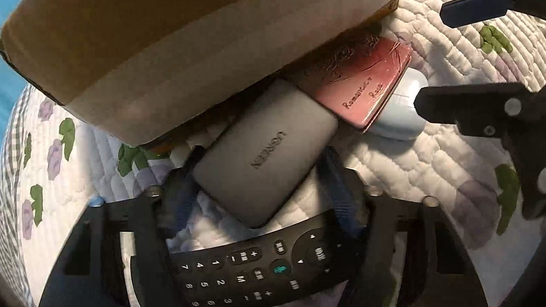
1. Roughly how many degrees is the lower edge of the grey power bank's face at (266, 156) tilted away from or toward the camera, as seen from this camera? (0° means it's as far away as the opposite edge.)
6° toward the camera.
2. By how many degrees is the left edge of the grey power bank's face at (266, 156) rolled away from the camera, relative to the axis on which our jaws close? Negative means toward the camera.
2
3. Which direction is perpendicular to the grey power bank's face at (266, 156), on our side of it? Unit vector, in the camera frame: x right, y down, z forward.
[0.03, -0.11, -0.99]
